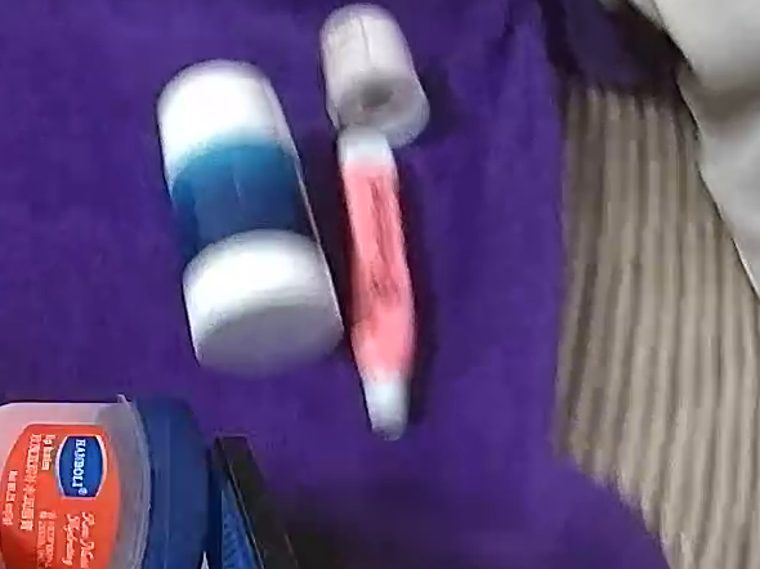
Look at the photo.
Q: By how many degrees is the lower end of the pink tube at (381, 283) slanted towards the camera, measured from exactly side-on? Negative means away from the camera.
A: 33
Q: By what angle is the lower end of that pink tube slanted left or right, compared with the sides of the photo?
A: right by 3°
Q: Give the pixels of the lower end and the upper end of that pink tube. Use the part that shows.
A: (385, 437) and (368, 128)
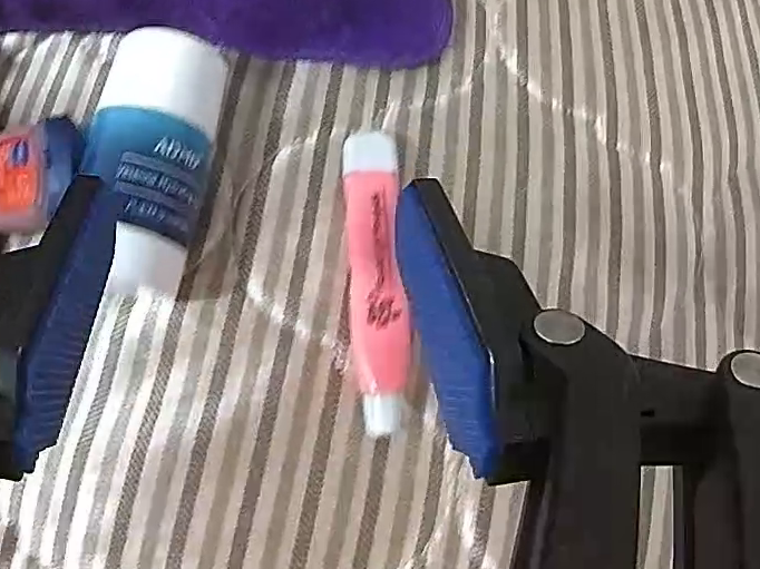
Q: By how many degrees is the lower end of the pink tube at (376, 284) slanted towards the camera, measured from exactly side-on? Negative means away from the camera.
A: 9
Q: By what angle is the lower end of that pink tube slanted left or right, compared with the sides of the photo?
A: right by 3°
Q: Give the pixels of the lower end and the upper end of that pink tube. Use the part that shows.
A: (382, 436) and (365, 131)
